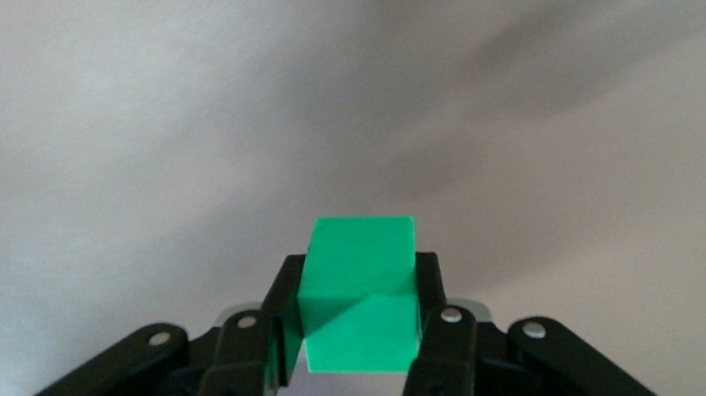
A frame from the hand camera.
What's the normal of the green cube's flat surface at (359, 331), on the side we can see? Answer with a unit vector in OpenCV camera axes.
[-0.10, 0.55, -0.83]
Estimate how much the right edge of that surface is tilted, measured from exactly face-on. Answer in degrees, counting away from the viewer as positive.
-7
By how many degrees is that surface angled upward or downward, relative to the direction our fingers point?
Down by 16°.
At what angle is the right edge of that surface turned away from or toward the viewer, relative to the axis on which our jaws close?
Toward by 2°.
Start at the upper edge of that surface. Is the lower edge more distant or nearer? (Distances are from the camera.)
More distant.
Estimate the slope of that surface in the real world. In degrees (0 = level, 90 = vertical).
11°.
